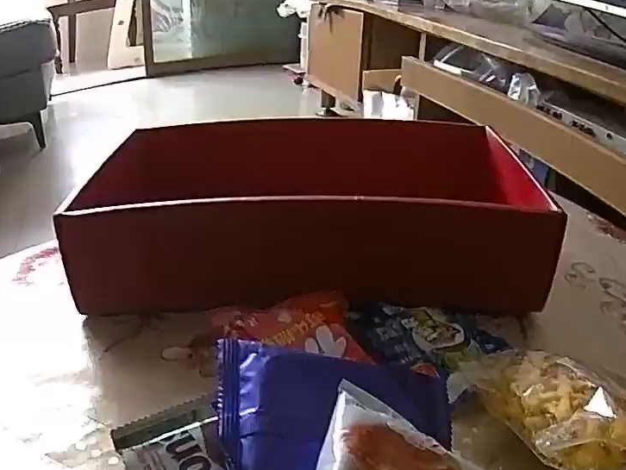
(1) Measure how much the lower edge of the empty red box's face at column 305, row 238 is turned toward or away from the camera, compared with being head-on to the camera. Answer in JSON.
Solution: {"direction": "away", "degrees": 25}
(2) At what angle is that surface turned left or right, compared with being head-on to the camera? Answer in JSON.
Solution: {"direction": "none", "degrees": 0}
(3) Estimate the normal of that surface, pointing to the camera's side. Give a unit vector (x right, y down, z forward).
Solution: x=0.01, y=0.42, z=-0.91
